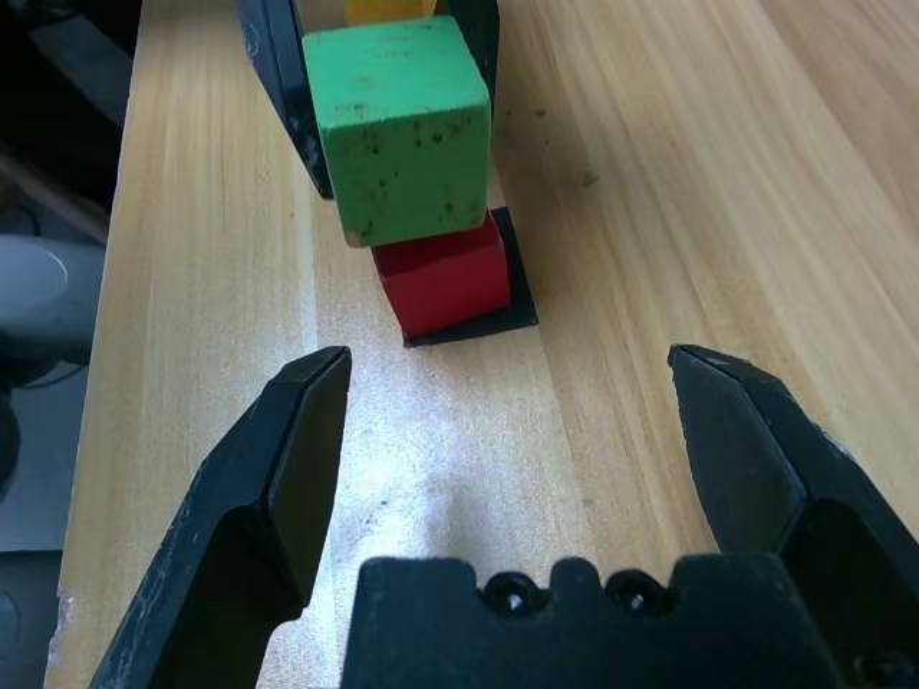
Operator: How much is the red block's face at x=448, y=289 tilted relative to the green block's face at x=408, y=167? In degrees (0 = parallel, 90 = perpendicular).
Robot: 7 deg.
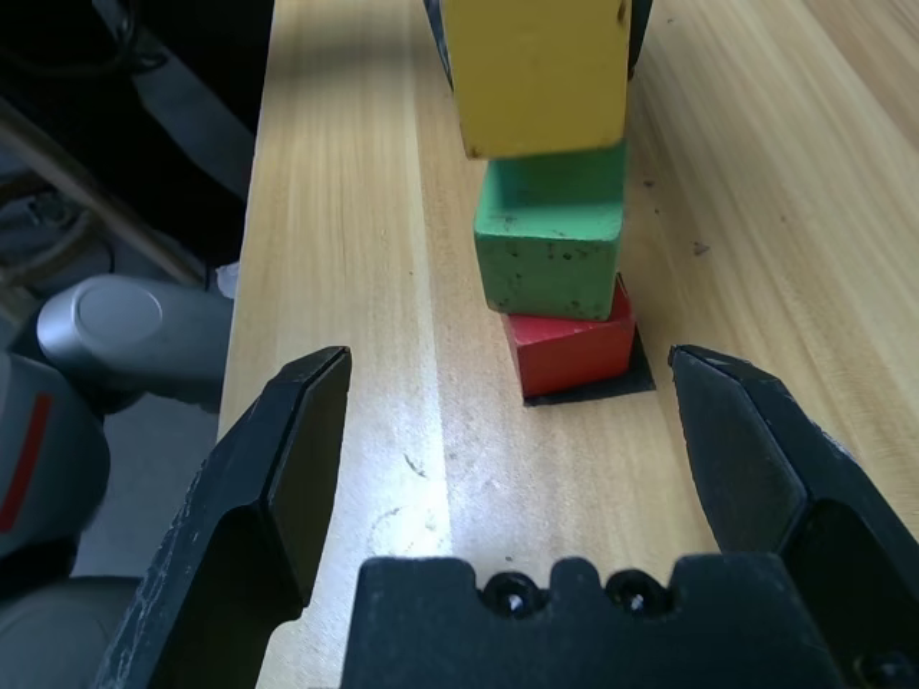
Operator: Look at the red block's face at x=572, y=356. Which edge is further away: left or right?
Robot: The right edge.
